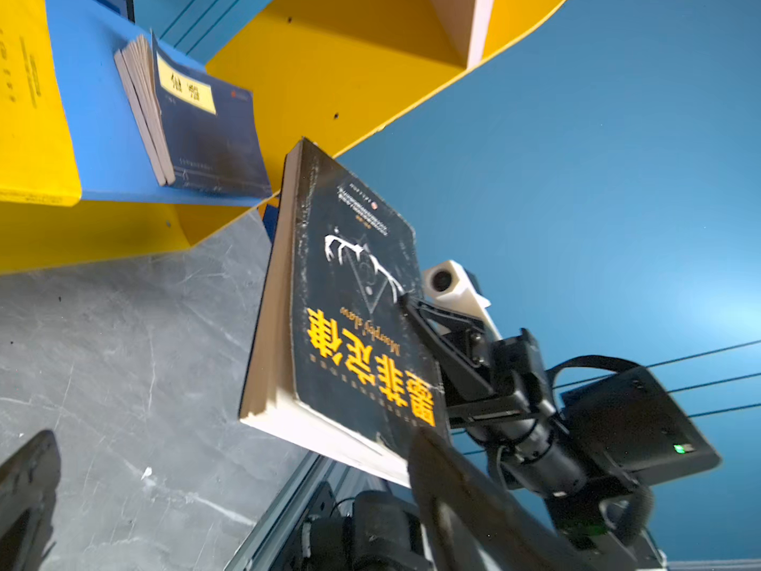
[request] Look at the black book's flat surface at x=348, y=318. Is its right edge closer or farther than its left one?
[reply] Farther.
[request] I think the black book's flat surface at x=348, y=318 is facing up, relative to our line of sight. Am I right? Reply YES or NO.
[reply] YES
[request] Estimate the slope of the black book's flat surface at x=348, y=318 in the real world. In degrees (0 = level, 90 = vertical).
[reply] 15°.
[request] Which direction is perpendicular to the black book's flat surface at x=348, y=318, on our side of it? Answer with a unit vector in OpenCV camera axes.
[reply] [0.81, -0.38, -0.45]
